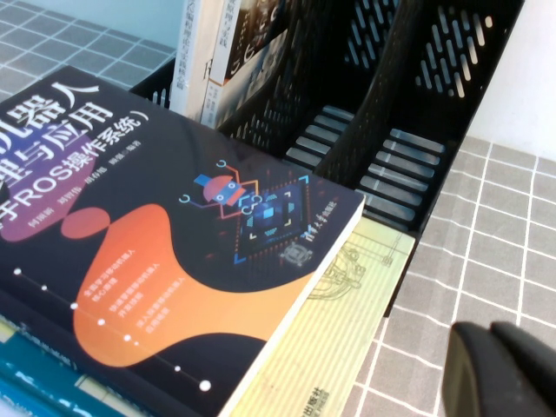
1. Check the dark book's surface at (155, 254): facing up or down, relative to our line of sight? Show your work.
Normal (right, down, forward): x=0.09, y=-0.69, z=-0.72
Result: Up
